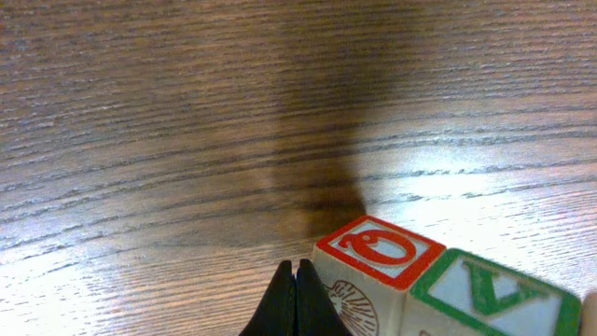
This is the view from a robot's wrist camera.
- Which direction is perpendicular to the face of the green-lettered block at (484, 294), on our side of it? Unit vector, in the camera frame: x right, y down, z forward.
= x=-0.04, y=-0.93, z=-0.36
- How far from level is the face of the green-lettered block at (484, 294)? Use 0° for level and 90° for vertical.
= 87°.
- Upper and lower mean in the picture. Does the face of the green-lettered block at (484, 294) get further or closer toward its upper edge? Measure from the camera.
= Further.
